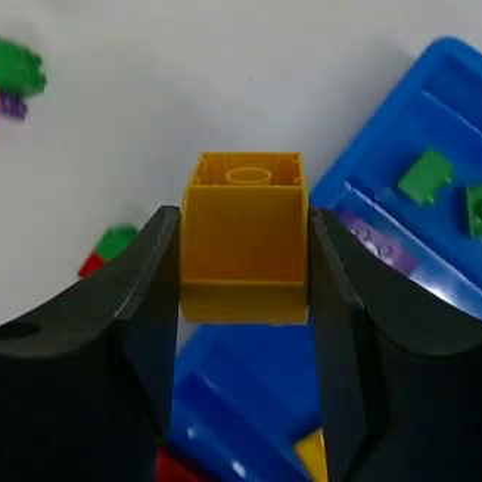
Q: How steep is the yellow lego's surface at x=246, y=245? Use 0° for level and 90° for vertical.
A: 13°
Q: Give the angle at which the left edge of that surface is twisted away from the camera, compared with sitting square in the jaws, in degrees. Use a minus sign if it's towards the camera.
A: 4
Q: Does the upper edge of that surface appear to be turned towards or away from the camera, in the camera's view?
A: away
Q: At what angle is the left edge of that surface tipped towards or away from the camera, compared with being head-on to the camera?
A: 4° away
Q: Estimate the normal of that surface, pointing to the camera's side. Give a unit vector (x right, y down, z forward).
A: [-0.08, -0.21, -0.97]
